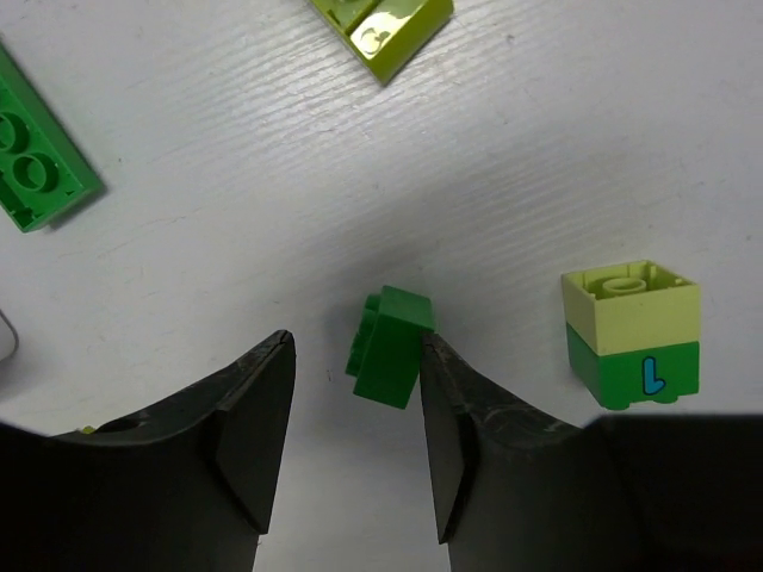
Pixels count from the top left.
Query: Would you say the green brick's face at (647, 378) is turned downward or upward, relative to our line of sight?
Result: downward
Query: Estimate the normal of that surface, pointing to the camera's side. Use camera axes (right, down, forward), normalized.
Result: [-0.04, 0.30, -0.95]
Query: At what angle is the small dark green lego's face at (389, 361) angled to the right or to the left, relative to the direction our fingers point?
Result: 2 deg to the left
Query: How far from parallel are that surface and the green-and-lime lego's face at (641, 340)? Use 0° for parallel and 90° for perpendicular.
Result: 4 deg
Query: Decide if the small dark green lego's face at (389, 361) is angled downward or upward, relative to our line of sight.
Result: downward
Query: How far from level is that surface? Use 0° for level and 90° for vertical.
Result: 3 deg
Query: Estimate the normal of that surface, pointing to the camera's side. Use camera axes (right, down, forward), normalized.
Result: [-0.02, 0.33, -0.94]
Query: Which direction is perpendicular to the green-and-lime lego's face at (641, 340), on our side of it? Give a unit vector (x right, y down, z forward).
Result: [-0.06, 0.29, -0.96]
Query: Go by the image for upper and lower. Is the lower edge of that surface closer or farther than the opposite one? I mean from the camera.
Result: farther
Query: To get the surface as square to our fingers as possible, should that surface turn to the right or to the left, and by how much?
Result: turn it 5 deg to the right
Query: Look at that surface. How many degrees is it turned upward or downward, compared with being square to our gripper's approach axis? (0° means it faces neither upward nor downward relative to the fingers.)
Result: 33 deg upward
